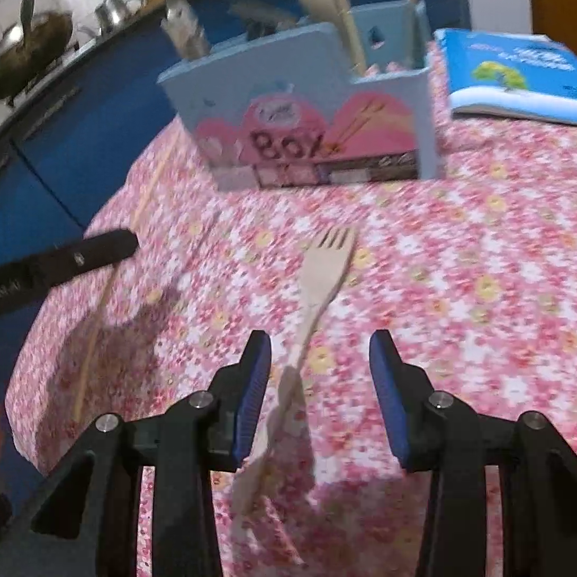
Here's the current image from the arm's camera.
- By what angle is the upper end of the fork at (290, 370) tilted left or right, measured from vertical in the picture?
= 19 deg right
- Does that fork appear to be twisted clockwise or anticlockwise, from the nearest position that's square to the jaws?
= clockwise
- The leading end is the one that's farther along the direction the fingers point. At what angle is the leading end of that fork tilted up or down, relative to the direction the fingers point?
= 43 deg up
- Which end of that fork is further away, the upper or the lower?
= upper
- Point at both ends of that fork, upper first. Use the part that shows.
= (340, 223) and (240, 514)
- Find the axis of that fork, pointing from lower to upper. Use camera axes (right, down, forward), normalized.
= x=0.33, y=-0.86, z=0.39
